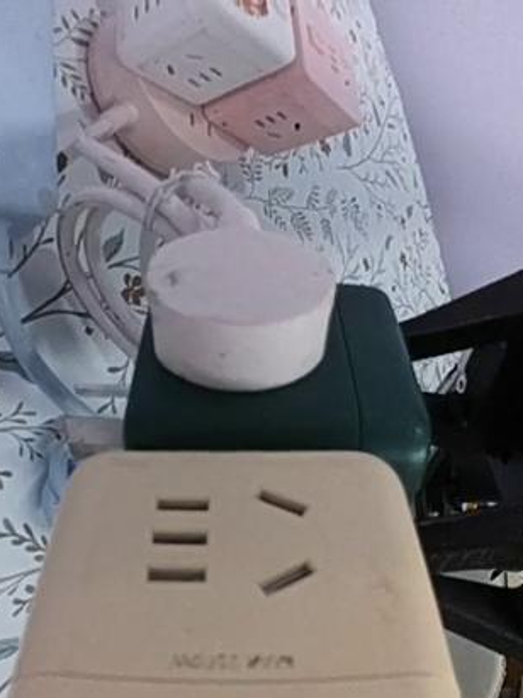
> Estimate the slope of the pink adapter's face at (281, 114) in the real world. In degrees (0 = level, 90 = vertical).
90 deg.
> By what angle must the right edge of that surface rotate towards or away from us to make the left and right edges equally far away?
Turn it towards us by 3 deg.
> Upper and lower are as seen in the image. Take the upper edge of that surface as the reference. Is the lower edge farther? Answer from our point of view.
Yes.
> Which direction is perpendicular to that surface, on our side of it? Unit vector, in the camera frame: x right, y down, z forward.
(0.01, 0.97, -0.22)
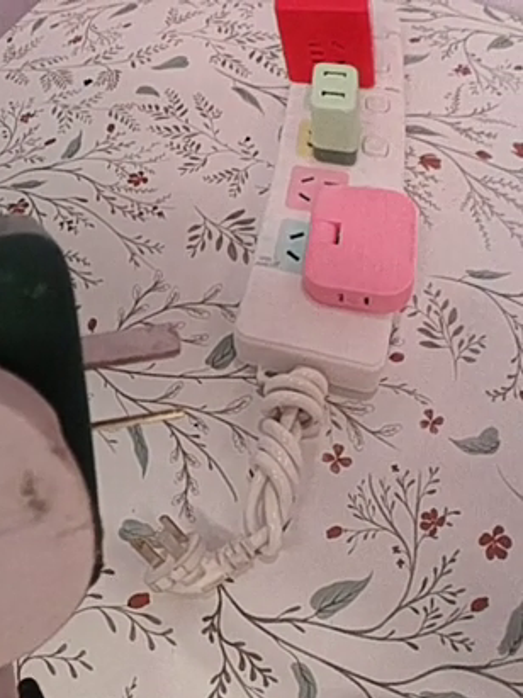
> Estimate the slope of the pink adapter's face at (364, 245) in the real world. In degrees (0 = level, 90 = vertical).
8 deg.
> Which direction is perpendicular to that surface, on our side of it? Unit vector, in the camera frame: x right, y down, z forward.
(-0.18, -0.46, -0.87)
